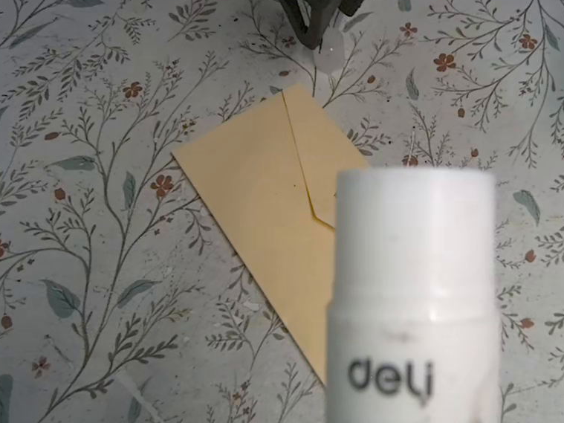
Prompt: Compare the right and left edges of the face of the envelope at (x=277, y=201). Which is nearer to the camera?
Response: right

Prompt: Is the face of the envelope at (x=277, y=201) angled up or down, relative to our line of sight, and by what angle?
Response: 31° up

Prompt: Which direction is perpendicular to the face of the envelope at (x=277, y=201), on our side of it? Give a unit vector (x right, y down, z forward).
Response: (-0.17, -0.49, -0.86)

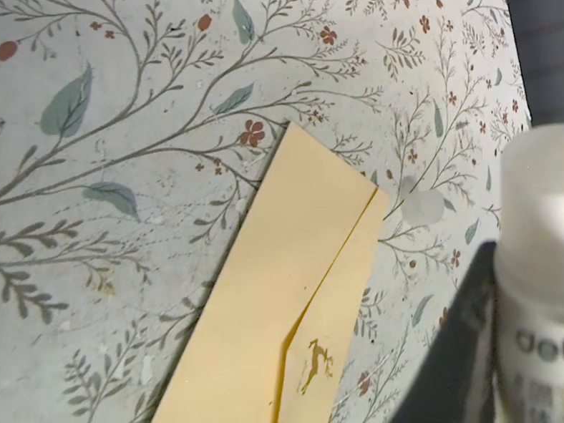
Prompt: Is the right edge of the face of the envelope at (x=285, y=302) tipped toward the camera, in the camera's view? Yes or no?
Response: no

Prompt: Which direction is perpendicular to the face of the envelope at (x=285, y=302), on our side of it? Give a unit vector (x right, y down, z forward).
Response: (0.65, -0.05, -0.76)

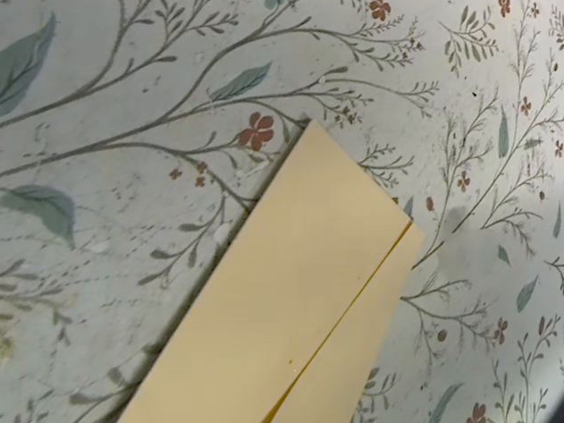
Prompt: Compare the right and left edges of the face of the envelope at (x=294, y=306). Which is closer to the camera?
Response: left

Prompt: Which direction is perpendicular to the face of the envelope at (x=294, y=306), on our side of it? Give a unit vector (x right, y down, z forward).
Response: (0.70, -0.01, -0.71)

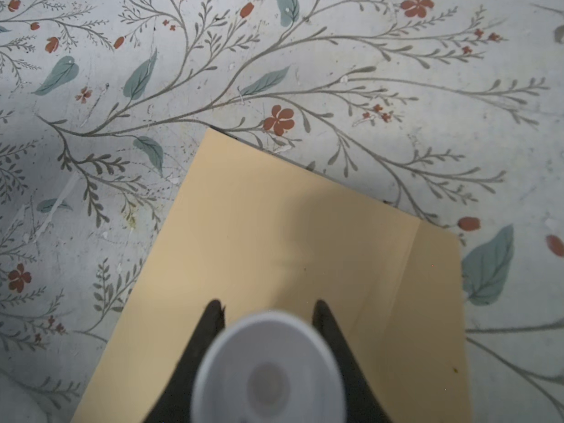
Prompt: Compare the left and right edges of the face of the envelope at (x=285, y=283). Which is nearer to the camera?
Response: right

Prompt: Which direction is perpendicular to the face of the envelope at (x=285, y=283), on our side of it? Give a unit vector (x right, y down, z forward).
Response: (-0.17, -0.07, -0.98)

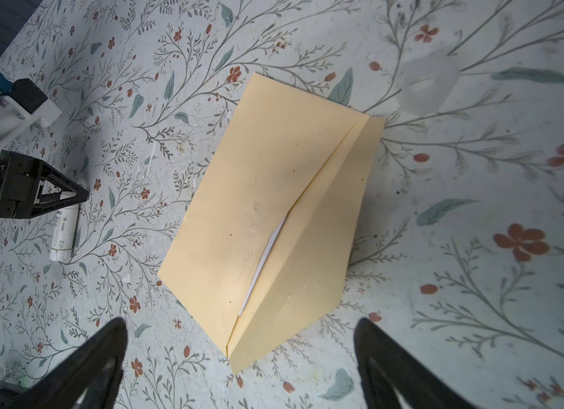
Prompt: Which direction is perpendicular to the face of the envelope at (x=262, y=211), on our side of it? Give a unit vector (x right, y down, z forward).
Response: (-0.28, -0.07, -0.96)

